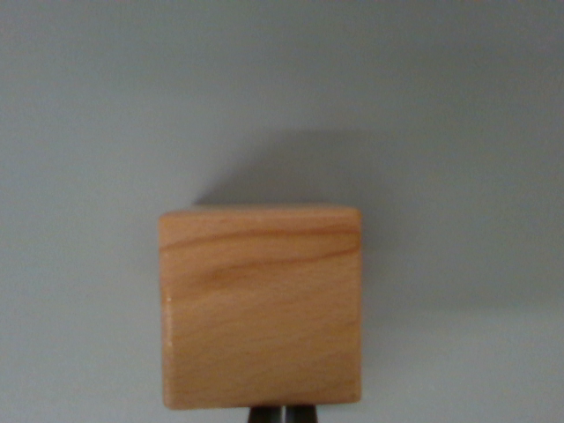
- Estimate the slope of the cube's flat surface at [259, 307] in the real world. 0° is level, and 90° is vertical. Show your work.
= Normal (right, down, forward): [0.02, 0.10, -0.99]
Up: [0.05, 0.08, -1.00]
Result: 2°
